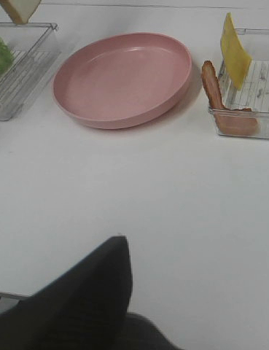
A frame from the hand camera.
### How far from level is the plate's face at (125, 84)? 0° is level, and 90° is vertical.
2°.

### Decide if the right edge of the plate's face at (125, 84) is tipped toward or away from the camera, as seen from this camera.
Toward.

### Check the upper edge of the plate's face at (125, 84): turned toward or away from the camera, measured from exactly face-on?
Away.

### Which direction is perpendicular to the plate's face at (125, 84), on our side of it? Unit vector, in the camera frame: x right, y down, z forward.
x=-0.25, y=-0.59, z=-0.76

